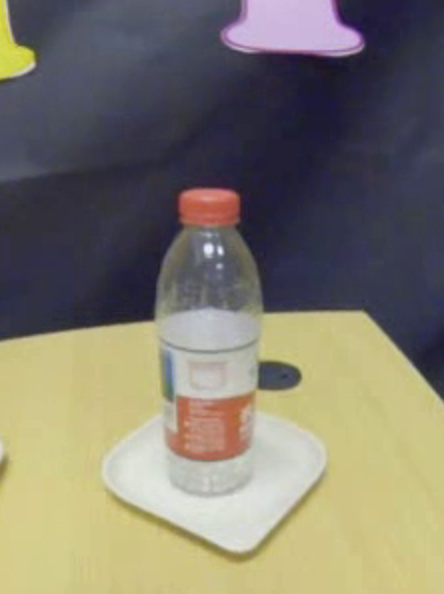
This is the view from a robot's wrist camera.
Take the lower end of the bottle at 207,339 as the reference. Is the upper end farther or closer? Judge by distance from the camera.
closer
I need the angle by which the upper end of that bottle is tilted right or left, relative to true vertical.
0 deg
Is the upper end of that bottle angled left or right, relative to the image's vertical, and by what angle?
0 deg
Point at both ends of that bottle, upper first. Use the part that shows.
206,188 and 209,495
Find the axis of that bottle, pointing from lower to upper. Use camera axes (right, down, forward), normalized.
[0.00, -0.98, -0.17]
